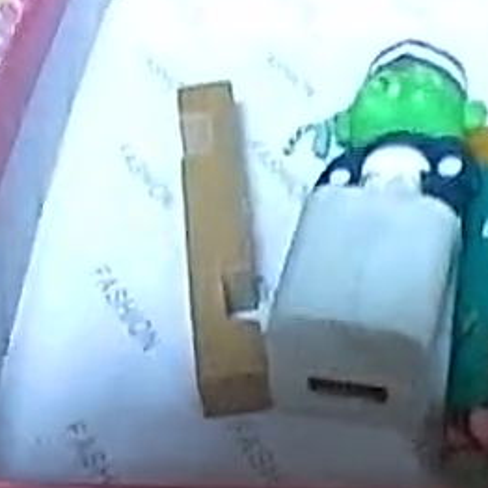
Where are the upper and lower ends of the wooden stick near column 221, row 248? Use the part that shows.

column 206, row 82 and column 238, row 414

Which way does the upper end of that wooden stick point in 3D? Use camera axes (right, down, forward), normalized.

x=-0.09, y=-0.73, z=0.68

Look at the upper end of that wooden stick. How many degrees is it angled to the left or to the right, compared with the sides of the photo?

To the left by 5 deg.

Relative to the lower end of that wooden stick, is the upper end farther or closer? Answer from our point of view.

Farther.

